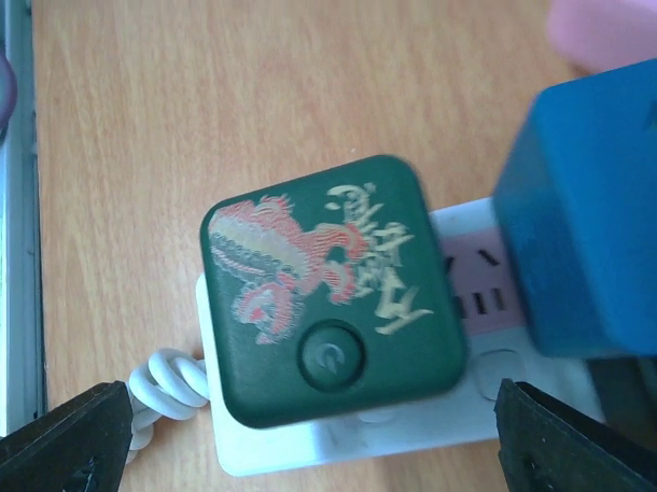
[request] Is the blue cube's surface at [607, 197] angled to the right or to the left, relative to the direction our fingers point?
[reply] To the left.
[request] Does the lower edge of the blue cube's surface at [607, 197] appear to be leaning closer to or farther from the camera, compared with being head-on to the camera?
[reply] Closer to the camera.
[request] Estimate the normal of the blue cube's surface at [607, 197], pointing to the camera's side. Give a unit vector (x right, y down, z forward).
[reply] [-0.21, -0.22, -0.95]
